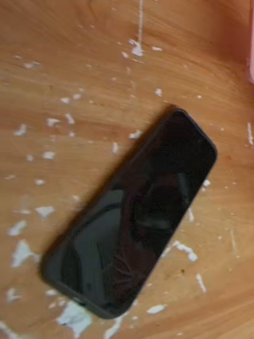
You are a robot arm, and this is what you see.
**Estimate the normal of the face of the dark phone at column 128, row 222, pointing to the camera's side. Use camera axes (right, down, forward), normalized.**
[0.58, -0.13, -0.81]

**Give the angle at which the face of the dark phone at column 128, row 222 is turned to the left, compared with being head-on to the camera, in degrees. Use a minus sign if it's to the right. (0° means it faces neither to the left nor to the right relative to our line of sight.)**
-36

